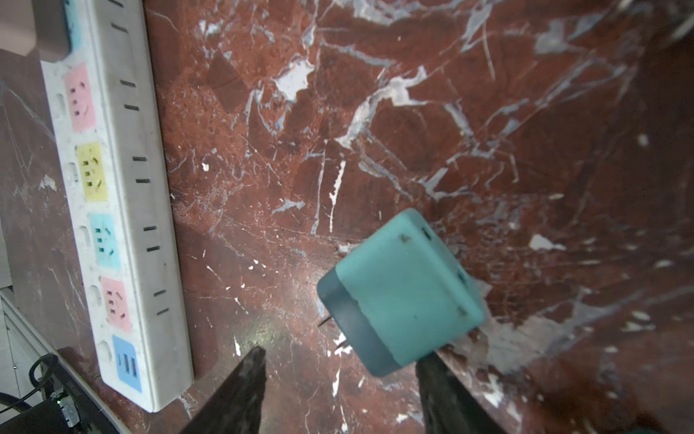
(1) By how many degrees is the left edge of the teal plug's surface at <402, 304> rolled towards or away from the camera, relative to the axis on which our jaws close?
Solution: 22 degrees away from the camera
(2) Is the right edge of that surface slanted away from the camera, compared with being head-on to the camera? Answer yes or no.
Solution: no
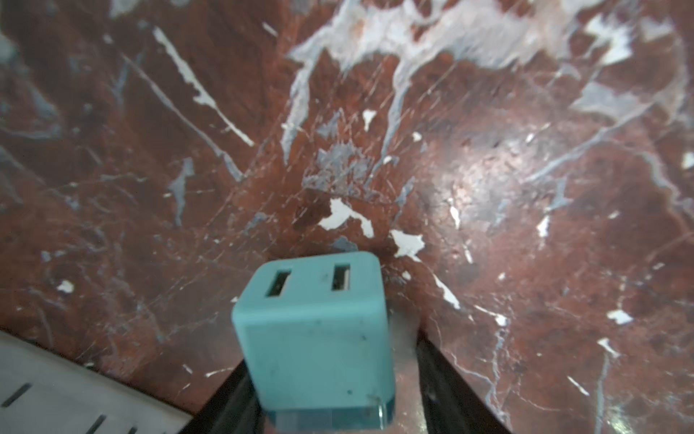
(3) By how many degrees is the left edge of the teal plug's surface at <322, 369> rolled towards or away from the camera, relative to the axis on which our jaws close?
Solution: 4 degrees away from the camera
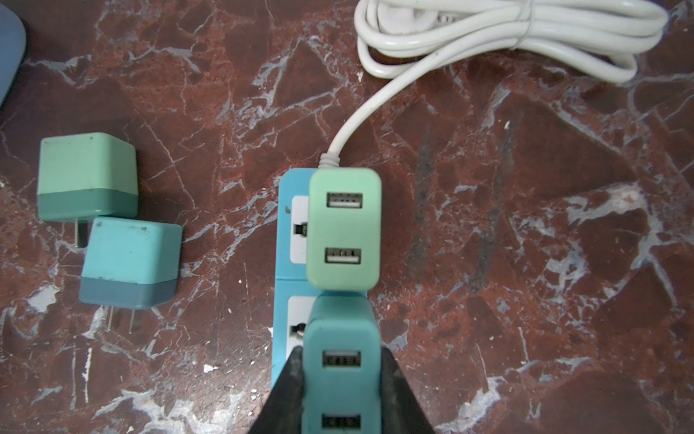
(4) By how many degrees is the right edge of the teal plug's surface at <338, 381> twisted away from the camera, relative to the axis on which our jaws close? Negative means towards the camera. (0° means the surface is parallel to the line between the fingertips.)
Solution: 0
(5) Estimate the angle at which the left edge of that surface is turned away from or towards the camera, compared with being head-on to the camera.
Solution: 1 degree towards the camera
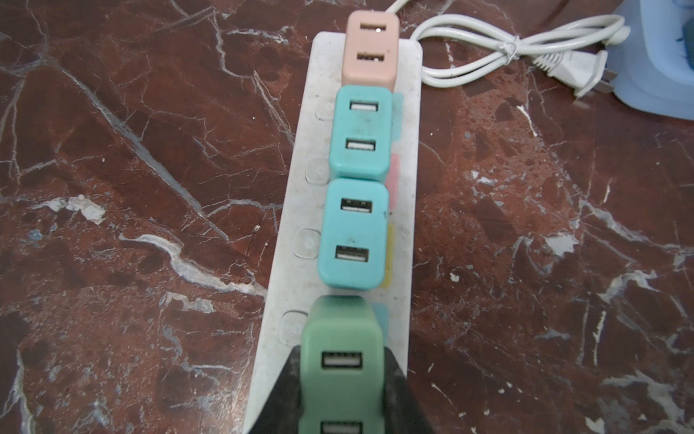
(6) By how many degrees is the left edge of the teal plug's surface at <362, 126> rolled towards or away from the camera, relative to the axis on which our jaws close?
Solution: 2 degrees away from the camera
